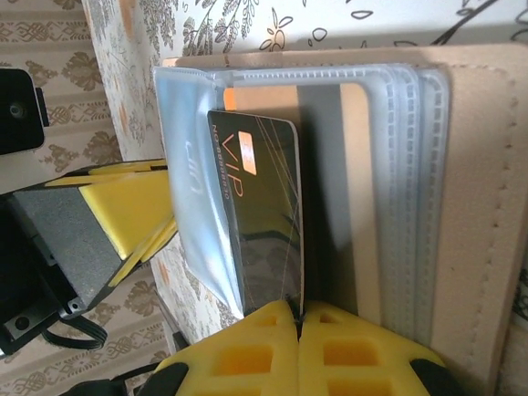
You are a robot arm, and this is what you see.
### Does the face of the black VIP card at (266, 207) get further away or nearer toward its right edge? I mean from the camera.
Nearer

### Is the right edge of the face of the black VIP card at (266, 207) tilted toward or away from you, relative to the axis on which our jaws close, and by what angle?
Toward by 56°

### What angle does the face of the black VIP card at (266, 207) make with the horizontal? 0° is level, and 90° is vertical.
3°

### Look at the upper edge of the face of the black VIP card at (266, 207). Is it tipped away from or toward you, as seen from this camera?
Toward

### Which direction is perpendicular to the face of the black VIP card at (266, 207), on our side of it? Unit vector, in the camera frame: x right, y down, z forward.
[-0.86, 0.24, -0.44]

